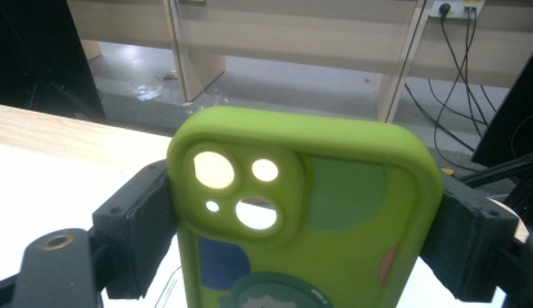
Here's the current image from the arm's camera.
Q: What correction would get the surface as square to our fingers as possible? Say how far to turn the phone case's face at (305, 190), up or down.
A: turn it 5° up
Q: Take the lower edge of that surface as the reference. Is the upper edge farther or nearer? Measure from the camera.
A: nearer
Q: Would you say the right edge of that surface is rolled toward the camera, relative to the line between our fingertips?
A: yes
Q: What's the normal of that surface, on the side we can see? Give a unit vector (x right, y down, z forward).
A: (-0.13, 0.36, -0.92)
